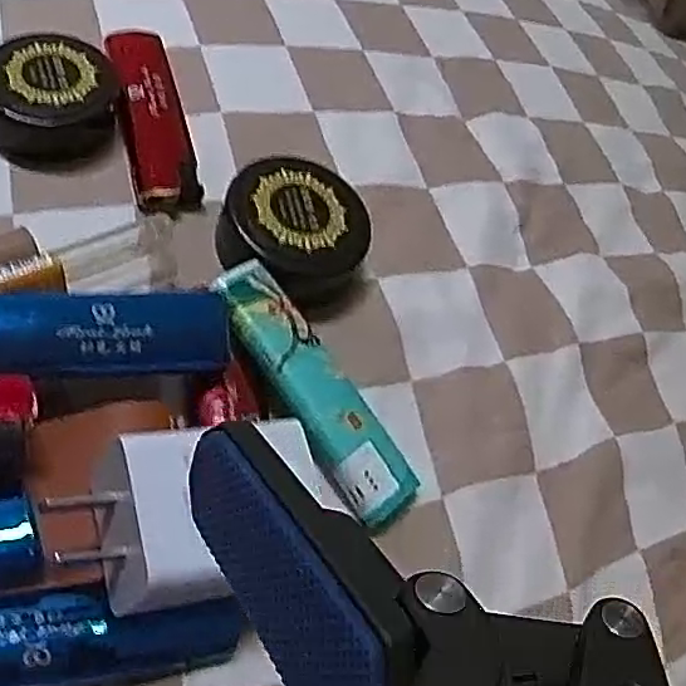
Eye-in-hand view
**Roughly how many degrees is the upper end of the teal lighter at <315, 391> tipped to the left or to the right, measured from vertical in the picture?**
34 degrees left

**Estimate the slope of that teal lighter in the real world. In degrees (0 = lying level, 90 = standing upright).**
5 degrees

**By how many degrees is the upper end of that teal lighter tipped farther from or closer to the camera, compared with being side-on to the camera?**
6 degrees farther

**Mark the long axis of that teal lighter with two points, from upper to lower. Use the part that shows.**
<228, 269> and <396, 516>

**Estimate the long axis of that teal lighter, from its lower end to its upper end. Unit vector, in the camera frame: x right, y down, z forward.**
x=-0.61, y=-0.78, z=0.12

